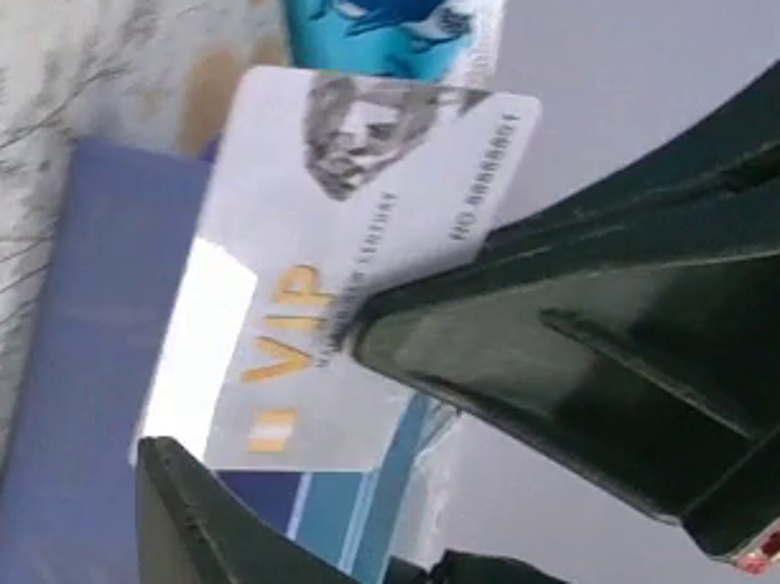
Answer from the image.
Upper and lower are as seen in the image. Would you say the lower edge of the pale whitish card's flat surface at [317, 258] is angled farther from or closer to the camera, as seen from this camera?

Farther from the camera.

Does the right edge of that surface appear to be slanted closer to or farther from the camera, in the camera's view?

Farther from the camera.

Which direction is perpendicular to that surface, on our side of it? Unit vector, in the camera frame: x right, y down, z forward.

[0.49, 0.47, -0.73]

